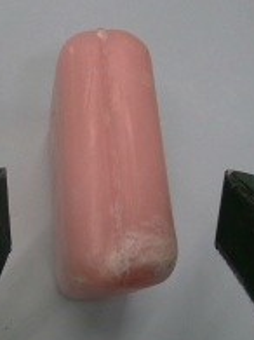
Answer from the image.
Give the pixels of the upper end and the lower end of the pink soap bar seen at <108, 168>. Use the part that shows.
<99, 30> and <117, 297>
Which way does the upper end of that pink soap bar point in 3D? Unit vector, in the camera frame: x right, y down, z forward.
[-0.08, -0.92, 0.39]
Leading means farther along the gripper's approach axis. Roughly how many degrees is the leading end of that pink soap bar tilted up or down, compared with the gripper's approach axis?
55° up
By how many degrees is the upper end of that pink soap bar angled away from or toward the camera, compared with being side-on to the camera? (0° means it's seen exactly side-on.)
26° away
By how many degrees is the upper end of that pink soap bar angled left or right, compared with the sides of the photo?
4° left
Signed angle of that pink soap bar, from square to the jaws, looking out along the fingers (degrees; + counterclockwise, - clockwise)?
3
